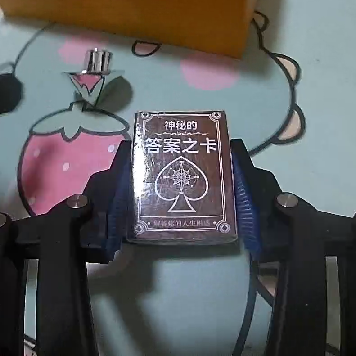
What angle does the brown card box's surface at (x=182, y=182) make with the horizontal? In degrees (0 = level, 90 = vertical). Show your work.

Normal (right, down, forward): [-0.05, -0.24, -0.97]
Up: [-0.08, -0.38, -0.92]
Result: 8°

